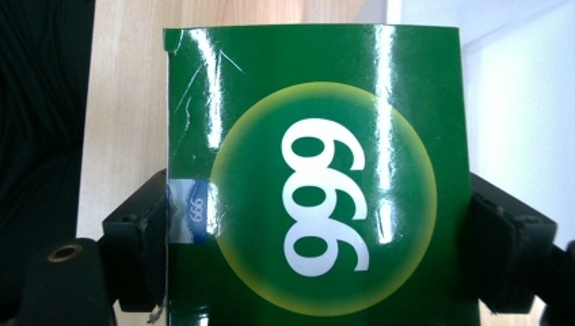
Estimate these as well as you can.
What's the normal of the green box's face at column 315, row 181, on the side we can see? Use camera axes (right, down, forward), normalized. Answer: x=0.00, y=-0.05, z=-1.00
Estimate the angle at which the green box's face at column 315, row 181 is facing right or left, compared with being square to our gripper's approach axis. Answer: 0°
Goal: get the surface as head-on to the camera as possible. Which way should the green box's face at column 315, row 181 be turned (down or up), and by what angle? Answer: 0°
